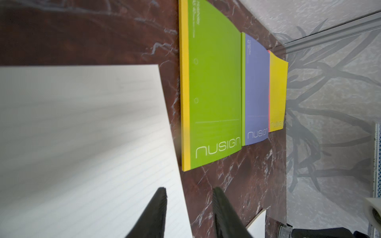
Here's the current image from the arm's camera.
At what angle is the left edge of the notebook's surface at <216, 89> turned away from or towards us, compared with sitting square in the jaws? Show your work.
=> Normal (right, down, forward): (0.68, 0.00, -0.74)
Line between the fingertips: (1.00, 0.00, 0.01)
Result: towards by 42 degrees
